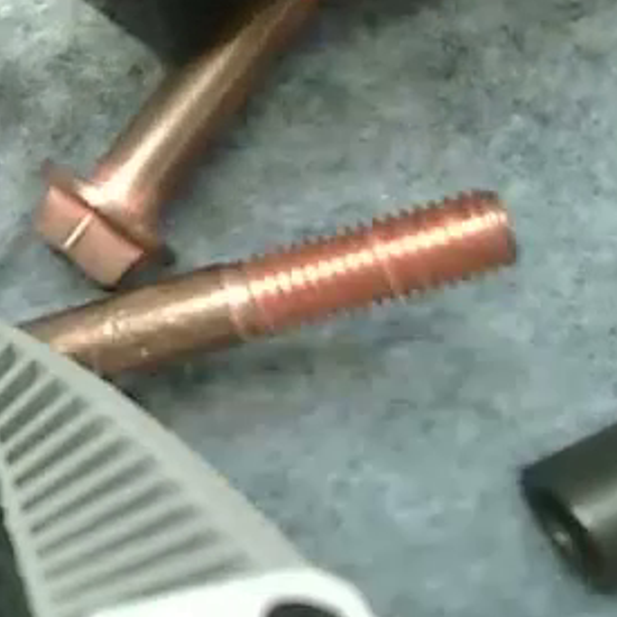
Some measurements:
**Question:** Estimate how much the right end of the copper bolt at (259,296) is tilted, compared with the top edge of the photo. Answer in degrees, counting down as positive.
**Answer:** -16

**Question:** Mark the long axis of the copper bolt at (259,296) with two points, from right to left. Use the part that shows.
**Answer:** (511,225) and (33,360)

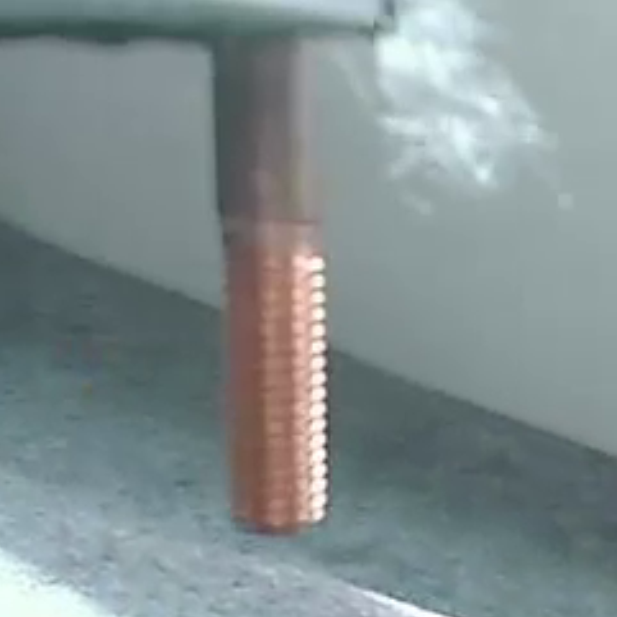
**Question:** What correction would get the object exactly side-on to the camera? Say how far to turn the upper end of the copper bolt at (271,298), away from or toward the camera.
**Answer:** Turn it away from the camera by 1°

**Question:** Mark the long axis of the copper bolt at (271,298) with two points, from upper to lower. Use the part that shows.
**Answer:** (259,39) and (282,531)

